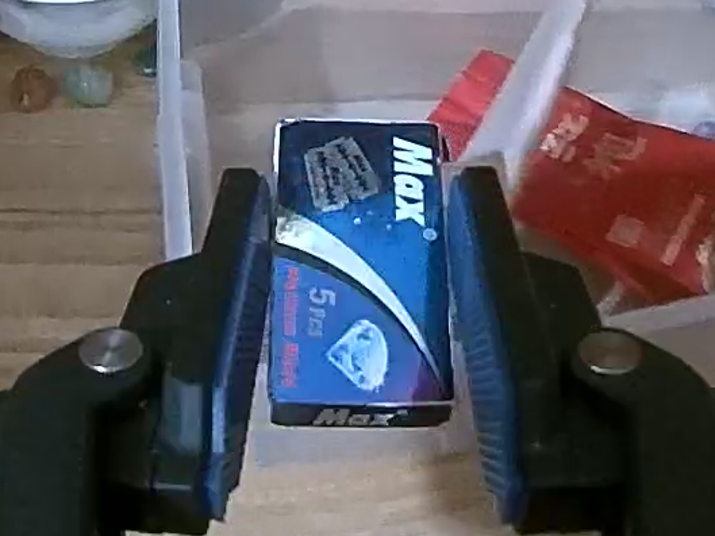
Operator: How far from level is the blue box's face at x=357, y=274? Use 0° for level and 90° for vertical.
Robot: 19°
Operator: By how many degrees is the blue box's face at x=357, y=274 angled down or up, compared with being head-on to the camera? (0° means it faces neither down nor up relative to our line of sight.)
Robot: up by 18°
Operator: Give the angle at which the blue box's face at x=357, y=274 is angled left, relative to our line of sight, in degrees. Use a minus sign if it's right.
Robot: 1
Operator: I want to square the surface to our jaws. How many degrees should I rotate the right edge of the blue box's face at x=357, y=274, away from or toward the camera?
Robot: turn it away from the camera by 2°
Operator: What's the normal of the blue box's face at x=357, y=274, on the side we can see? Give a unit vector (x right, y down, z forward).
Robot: x=-0.02, y=-0.32, z=-0.95
